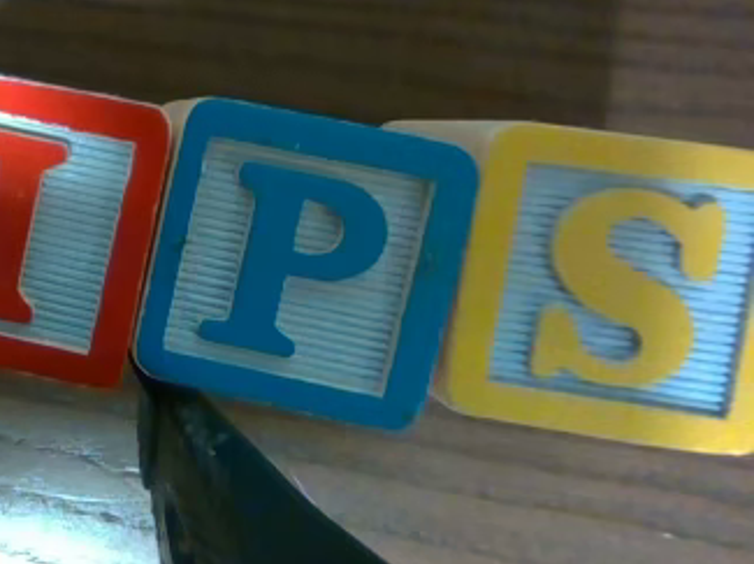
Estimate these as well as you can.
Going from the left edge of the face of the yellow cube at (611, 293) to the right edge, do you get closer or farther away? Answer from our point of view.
farther away
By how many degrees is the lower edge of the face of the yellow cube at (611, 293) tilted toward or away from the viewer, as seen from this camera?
away by 13°
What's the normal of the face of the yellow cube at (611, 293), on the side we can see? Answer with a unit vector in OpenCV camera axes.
(0.35, 0.20, -0.92)
